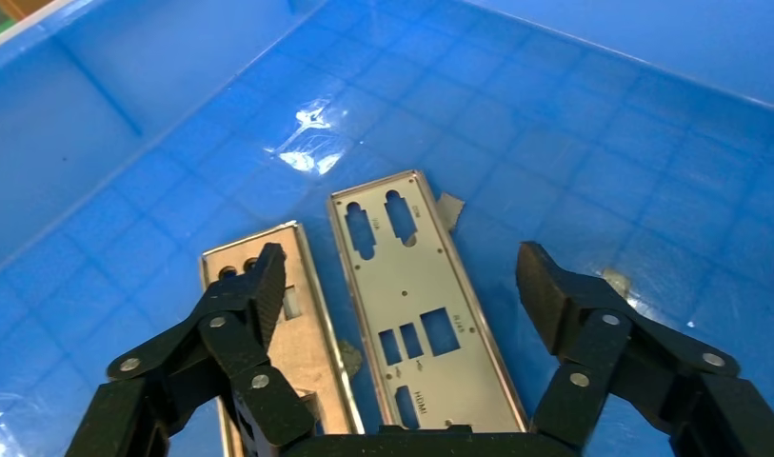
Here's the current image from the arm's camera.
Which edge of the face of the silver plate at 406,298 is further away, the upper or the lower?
the upper edge
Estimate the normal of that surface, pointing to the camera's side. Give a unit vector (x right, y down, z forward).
(-0.07, -0.48, -0.87)
